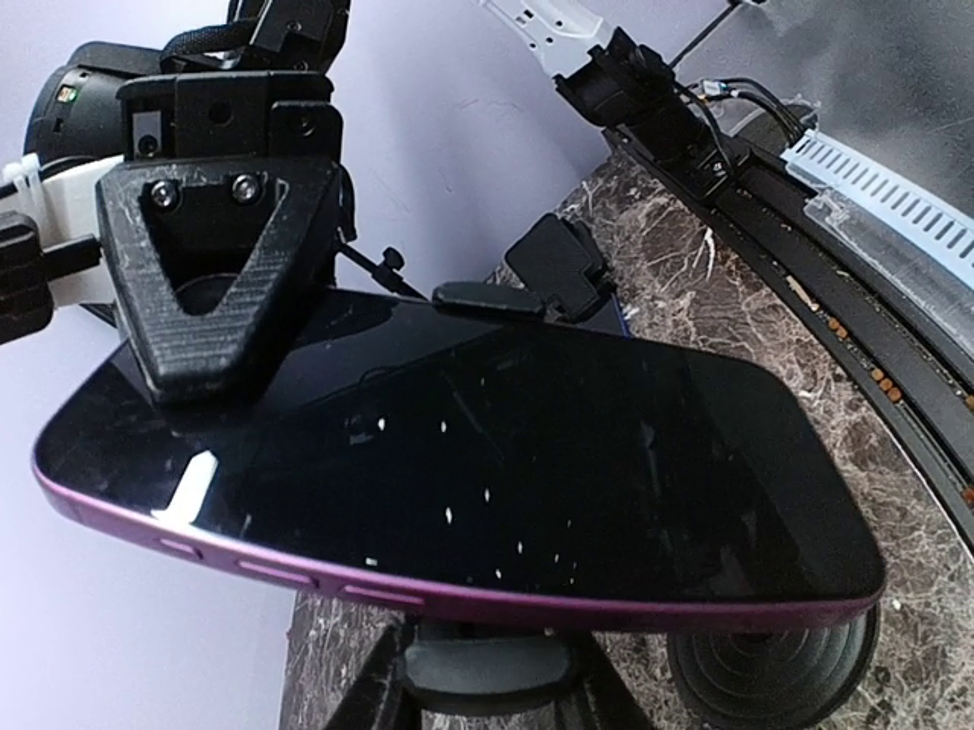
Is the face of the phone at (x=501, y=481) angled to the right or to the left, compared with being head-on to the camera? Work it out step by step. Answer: Normal (right, down, forward): (0.17, -0.80, -0.58)
Result: right
